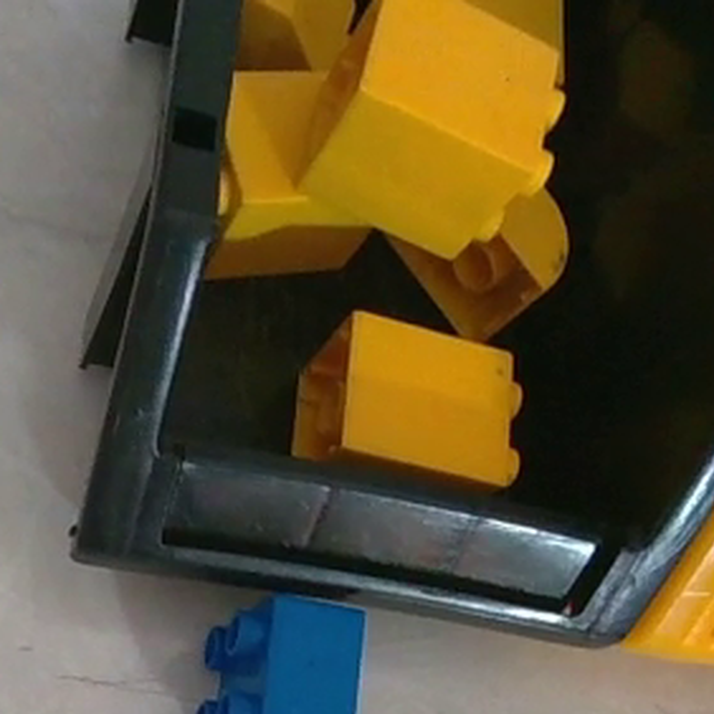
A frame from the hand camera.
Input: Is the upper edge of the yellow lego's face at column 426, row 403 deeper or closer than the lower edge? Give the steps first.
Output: Normal (right, down, forward): x=0.40, y=-0.41, z=-0.82
Result: deeper
